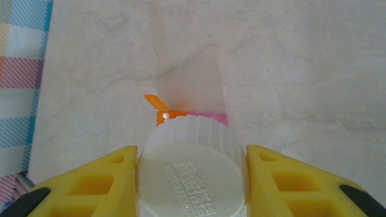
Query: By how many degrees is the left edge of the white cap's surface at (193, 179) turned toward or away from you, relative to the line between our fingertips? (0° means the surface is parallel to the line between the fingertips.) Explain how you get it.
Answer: Normal (right, down, forward): x=-0.08, y=0.43, z=-0.90
Line between the fingertips: x=1.00, y=-0.01, z=0.02
Result: 6 degrees away from me.
